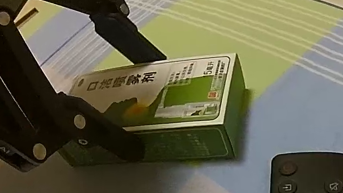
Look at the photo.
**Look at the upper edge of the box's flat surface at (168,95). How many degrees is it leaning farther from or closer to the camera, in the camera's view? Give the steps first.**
Normal (right, down, forward): [-0.32, -0.64, -0.70]
Result: 43° farther

